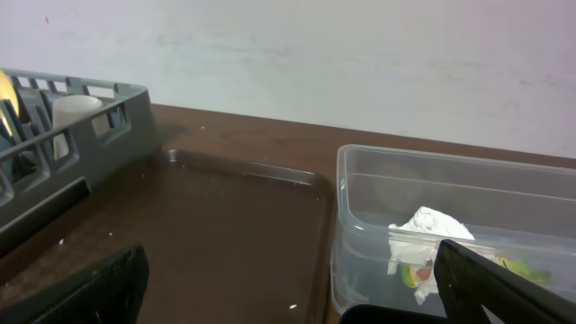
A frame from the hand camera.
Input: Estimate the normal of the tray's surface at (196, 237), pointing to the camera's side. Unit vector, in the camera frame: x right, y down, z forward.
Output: x=0.05, y=-0.85, z=-0.52
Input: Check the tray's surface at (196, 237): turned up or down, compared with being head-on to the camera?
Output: Up
